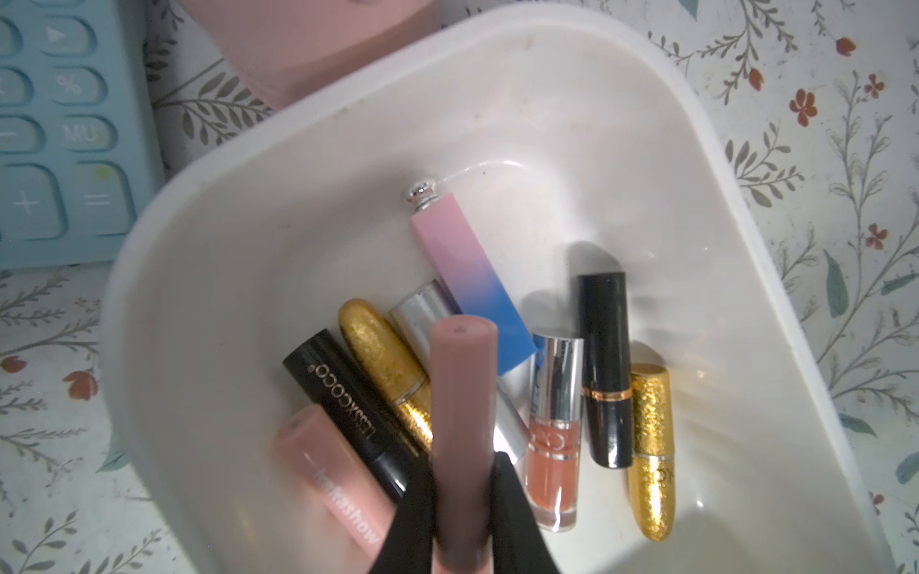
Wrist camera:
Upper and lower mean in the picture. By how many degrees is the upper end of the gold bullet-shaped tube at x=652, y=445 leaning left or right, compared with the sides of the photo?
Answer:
left by 1 degree
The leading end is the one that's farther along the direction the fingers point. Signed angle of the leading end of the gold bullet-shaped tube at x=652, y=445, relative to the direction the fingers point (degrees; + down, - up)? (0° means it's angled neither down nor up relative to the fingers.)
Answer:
-70
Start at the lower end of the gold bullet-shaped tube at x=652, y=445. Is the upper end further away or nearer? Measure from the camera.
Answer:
nearer
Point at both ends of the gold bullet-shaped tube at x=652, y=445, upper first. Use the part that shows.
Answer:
x=651, y=364 and x=653, y=540
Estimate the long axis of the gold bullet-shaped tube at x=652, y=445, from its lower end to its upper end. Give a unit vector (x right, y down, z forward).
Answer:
x=-0.08, y=-0.99, z=-0.11
